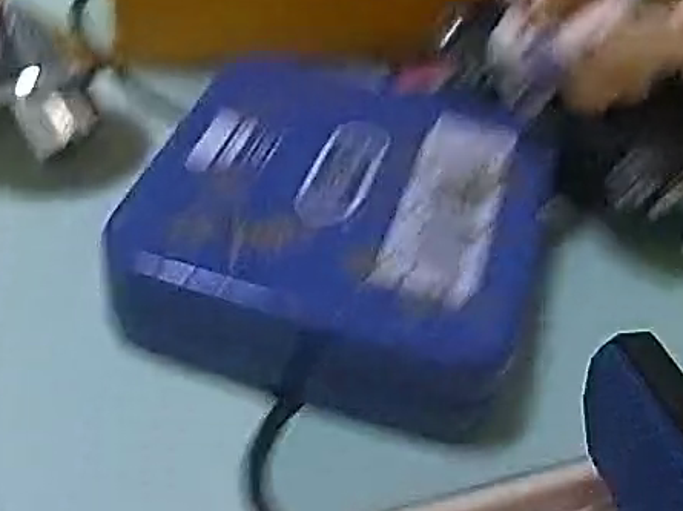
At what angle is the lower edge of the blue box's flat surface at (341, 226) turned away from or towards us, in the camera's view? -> 46° towards us
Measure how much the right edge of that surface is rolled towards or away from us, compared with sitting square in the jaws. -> 2° away from us
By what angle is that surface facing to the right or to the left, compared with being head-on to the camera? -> 9° to the right
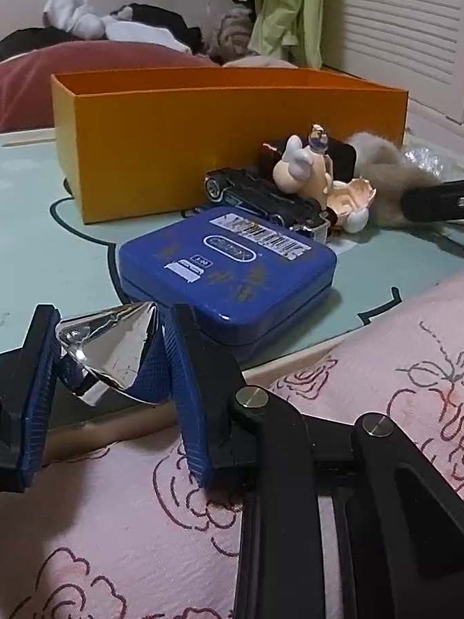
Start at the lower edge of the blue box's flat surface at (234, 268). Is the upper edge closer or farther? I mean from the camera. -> farther
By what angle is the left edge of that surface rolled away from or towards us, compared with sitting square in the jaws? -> 3° away from us
